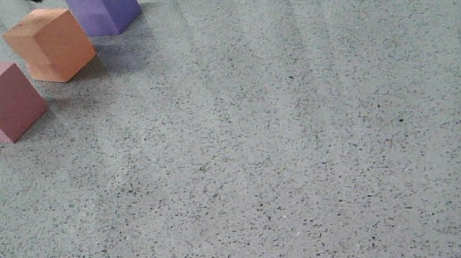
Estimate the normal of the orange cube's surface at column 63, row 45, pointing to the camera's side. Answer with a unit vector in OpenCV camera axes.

x=0.81, y=0.11, z=-0.57

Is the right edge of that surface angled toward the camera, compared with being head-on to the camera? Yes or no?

No.

